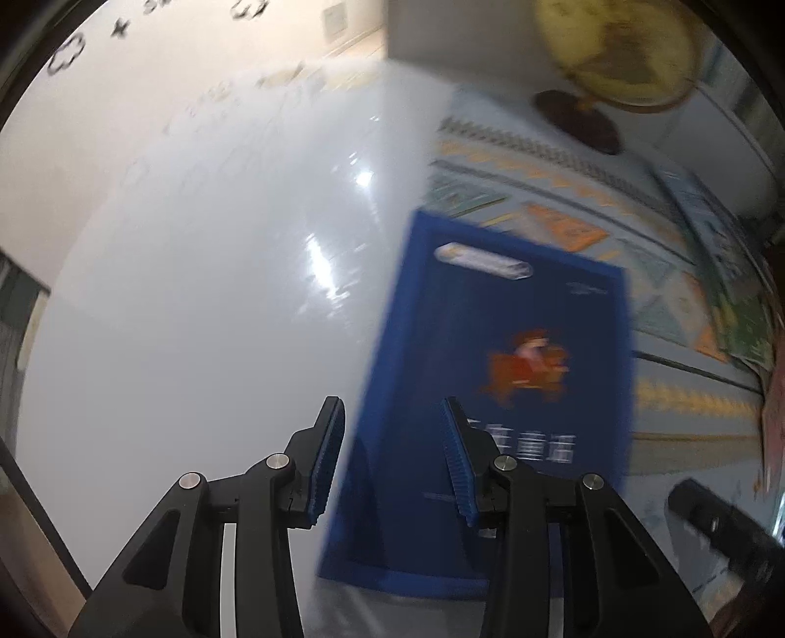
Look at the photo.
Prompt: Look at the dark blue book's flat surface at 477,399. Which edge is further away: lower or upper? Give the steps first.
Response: Normal (right, down, forward): (0.02, -0.40, -0.92)
Result: The upper edge

